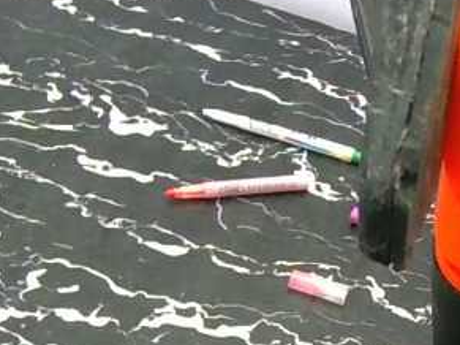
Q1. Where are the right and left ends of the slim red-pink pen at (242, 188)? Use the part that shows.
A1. (315, 182) and (165, 194)

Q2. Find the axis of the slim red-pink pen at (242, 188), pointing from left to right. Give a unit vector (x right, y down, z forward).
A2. x=0.98, y=-0.09, z=0.18

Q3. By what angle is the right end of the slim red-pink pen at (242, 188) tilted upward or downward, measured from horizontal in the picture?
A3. 5 degrees upward

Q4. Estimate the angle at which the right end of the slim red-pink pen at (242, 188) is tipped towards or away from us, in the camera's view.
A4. 11 degrees away from us

